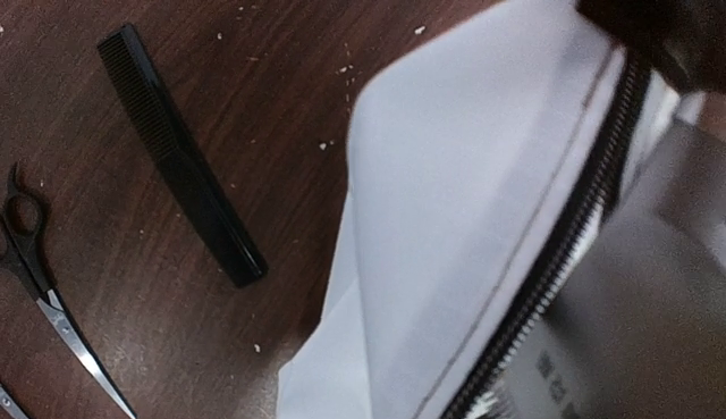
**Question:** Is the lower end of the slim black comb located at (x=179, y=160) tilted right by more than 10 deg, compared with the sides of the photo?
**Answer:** yes

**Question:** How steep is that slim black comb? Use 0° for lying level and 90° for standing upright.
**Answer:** 0 deg

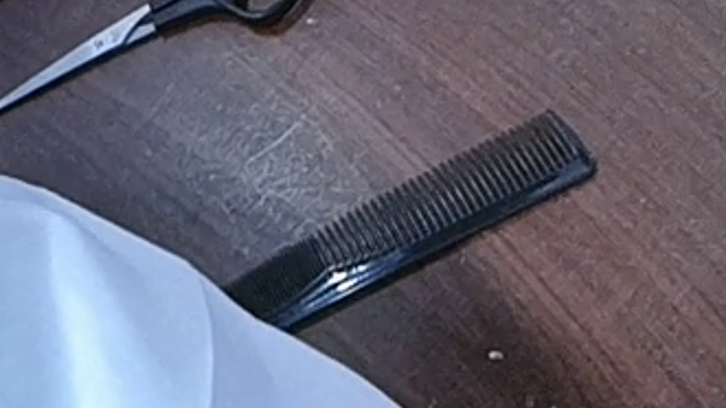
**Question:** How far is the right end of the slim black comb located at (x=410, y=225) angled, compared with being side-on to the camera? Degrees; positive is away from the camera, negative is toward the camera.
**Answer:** 2

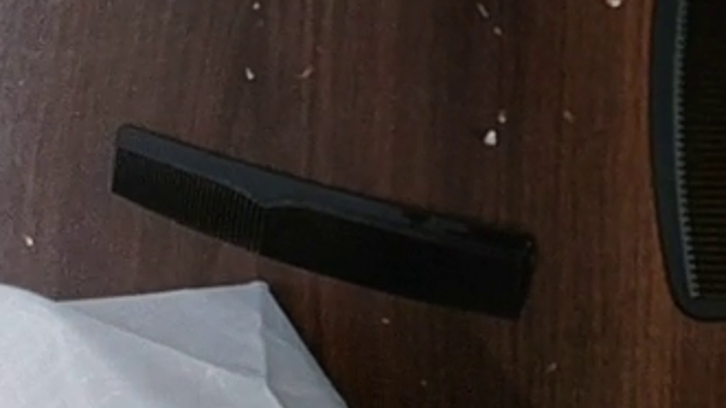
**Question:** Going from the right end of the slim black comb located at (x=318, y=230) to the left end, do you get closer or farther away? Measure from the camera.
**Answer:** farther away

